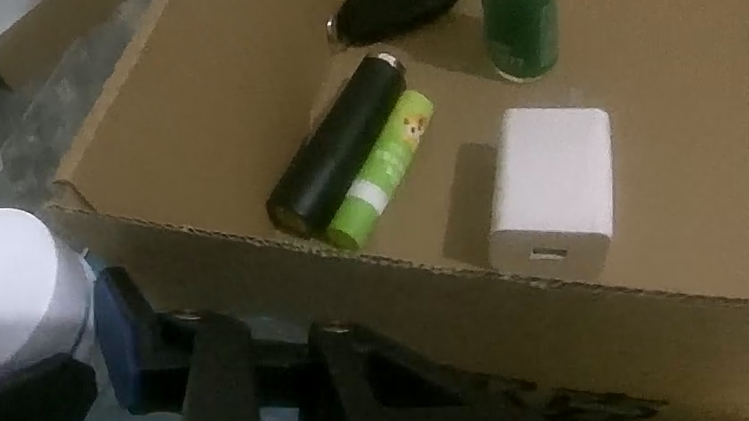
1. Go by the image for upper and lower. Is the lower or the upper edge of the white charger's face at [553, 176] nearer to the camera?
the lower edge
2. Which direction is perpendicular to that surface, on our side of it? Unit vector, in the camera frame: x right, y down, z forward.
[-0.13, -0.42, -0.90]
